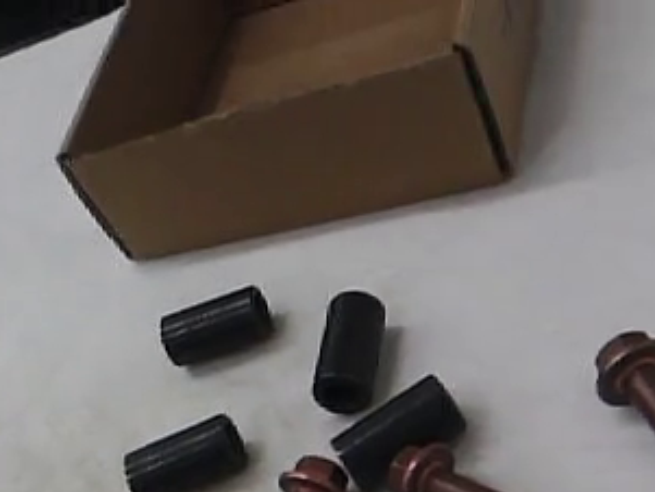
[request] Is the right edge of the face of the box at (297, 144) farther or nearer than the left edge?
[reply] nearer
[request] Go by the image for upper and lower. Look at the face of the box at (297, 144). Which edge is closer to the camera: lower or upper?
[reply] the upper edge
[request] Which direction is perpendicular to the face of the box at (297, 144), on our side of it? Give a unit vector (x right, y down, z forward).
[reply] (-0.15, 0.65, -0.74)
